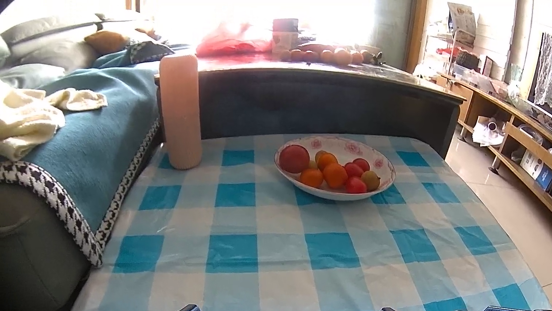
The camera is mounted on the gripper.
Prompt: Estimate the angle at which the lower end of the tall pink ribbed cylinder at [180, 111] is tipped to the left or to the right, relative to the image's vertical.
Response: 3° to the right

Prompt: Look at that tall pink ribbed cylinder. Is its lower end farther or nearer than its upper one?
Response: farther

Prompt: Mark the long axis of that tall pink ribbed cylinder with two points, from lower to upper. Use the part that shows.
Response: [184, 170] and [179, 53]

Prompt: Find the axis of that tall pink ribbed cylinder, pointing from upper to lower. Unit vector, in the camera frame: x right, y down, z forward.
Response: [-0.09, 0.90, 0.43]

